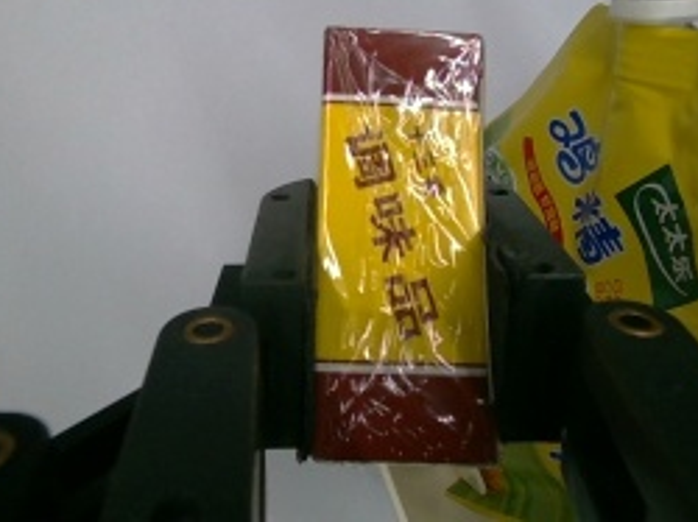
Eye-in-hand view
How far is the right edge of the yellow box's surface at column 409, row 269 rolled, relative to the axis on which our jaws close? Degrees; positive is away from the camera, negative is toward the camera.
1

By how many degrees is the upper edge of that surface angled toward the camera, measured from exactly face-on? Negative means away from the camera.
-7

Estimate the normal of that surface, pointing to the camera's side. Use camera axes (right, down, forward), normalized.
x=0.05, y=-0.13, z=-0.99

